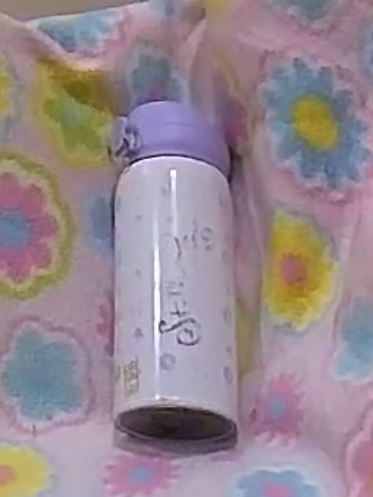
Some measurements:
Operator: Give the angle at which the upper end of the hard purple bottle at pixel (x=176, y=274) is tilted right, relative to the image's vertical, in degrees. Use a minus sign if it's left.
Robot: -1
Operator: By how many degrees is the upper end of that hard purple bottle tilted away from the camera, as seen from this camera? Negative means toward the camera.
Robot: 28
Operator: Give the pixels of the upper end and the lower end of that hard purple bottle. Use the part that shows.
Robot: (x=171, y=100) and (x=176, y=450)
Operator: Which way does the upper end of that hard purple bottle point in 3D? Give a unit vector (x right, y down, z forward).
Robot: [0.01, -0.88, 0.48]
